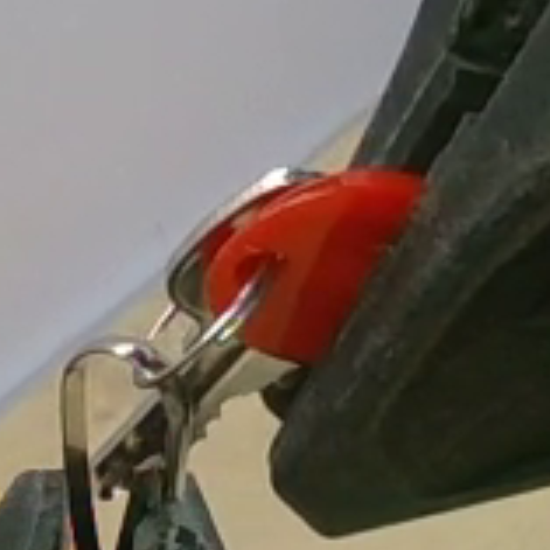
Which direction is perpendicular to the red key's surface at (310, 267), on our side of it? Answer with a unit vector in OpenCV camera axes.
[0.12, 0.70, -0.70]
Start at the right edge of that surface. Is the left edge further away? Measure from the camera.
No
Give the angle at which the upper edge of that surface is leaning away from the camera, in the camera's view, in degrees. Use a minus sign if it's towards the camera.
-45
